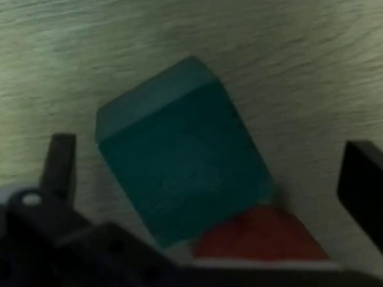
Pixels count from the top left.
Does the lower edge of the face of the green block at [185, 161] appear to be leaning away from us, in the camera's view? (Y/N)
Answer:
Y
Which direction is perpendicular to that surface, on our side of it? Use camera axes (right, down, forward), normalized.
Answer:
[0.12, 0.24, -0.96]
